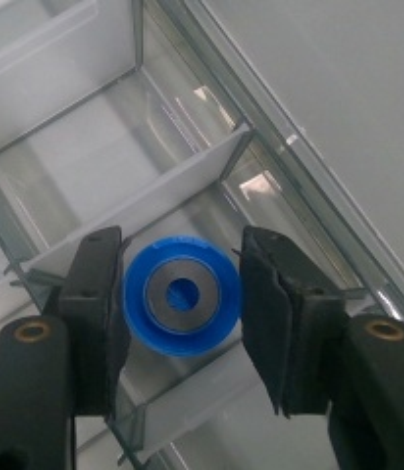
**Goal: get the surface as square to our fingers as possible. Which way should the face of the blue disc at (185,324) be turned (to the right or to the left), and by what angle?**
0°

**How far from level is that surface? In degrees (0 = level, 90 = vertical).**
13°

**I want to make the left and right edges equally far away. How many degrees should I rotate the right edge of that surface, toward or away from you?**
Turn it toward me by 6°

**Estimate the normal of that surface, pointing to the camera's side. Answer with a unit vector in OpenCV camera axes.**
(0.14, 0.07, -0.99)

